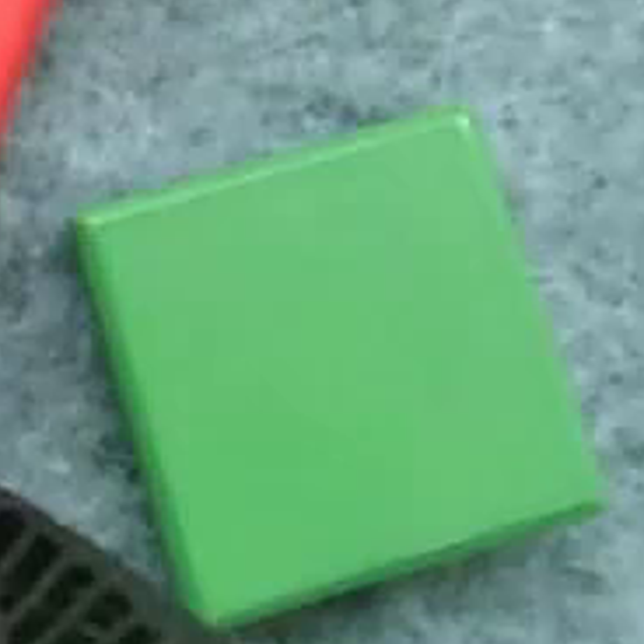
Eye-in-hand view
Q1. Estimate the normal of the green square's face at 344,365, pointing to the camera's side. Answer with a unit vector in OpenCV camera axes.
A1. x=0.18, y=-0.09, z=-0.98

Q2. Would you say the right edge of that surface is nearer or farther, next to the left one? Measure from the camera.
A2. farther

